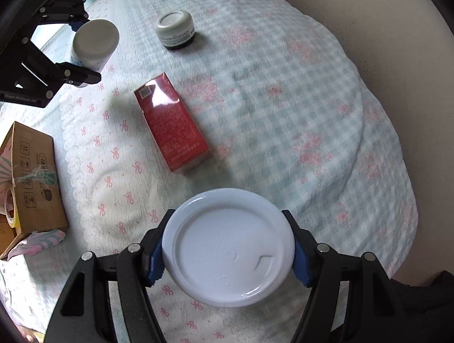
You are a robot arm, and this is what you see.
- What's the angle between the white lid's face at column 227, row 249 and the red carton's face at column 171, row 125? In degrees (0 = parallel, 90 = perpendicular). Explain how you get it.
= Normal (right, down, forward): [-0.03, -0.16, -0.99]
Other normal: [-0.01, -0.07, -1.00]
Result: 6 degrees.
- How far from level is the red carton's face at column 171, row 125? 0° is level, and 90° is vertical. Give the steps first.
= Normal (right, down, forward): [-0.01, -0.07, -1.00]
Up: [-0.01, -0.09, -1.00]
Result: 1 degree.
